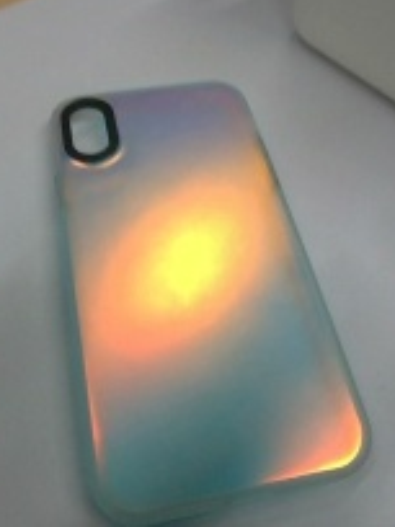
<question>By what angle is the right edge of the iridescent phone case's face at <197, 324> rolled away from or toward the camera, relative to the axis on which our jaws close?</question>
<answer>Away from the camera by 4°.</answer>
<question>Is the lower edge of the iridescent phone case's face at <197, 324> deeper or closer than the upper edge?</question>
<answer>Closer.</answer>
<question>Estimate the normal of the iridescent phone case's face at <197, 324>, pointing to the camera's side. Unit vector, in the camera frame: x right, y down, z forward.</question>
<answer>x=0.10, y=-0.46, z=-0.88</answer>
